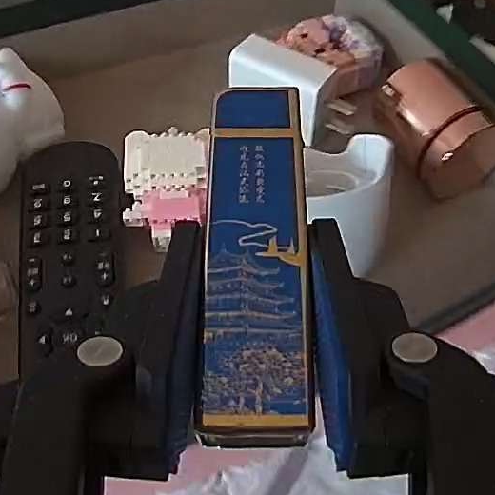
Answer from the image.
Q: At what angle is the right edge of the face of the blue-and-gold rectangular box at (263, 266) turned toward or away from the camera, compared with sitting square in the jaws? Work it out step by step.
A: Normal (right, down, forward): x=-0.03, y=-0.48, z=-0.88
Line between the fingertips: x=1.00, y=0.00, z=0.01
Result: 2° toward the camera
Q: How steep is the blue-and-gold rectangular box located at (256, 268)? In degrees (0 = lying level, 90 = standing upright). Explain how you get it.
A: Ends: upper (256, 88); lower (256, 446)
Axis, lower to upper (right, down, forward): x=0.01, y=-0.88, z=0.48
Up: x=0.00, y=-0.54, z=-0.84
Result: 4°
